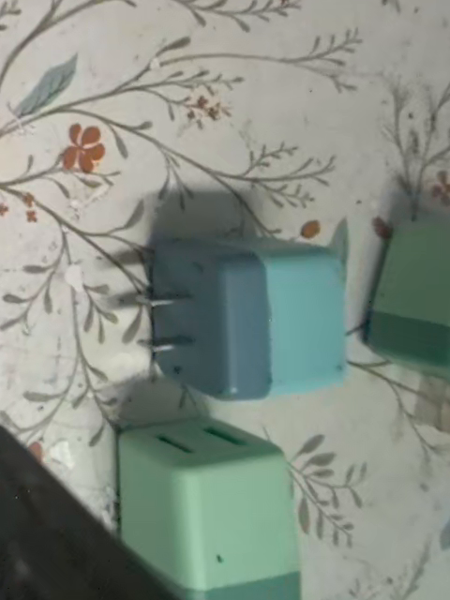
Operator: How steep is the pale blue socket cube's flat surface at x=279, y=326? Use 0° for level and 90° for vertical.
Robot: 1 deg
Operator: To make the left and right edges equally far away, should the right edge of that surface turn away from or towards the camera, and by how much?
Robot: turn it towards the camera by 53 deg
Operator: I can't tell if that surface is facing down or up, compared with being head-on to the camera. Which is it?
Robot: down
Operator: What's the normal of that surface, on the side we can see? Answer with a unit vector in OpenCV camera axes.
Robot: (0.76, 0.17, -0.63)
